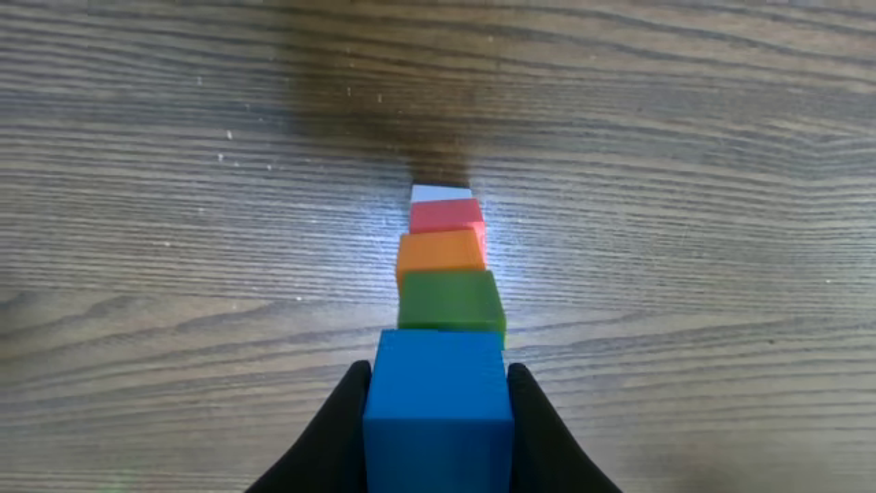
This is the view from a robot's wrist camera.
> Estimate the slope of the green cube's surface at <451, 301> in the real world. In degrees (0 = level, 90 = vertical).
84°
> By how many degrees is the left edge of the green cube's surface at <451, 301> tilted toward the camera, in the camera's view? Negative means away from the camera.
-5
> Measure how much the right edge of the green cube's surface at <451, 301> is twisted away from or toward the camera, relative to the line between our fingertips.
5° toward
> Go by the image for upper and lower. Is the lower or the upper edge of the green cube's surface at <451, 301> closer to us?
lower
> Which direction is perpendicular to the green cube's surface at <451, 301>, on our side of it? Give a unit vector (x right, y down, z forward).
[-0.06, -0.87, -0.48]
